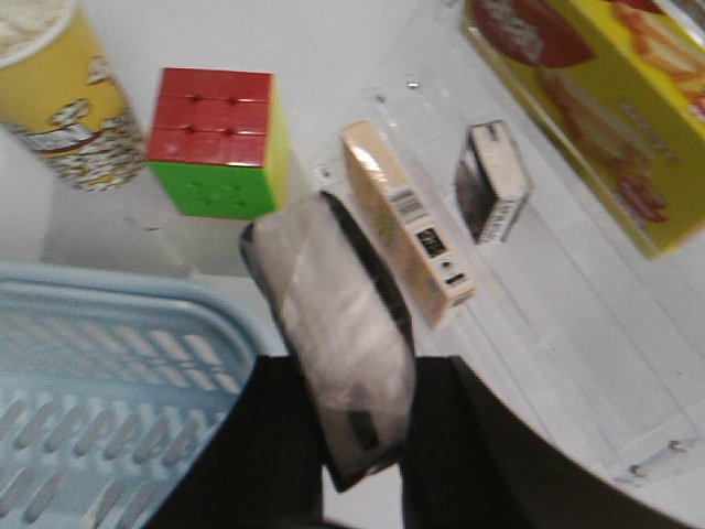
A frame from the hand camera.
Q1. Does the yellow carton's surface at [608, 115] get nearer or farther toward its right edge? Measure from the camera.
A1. Nearer.

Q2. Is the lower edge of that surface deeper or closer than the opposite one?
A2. Deeper.

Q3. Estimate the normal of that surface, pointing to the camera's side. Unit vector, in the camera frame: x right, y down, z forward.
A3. [-0.87, 0.46, -0.18]

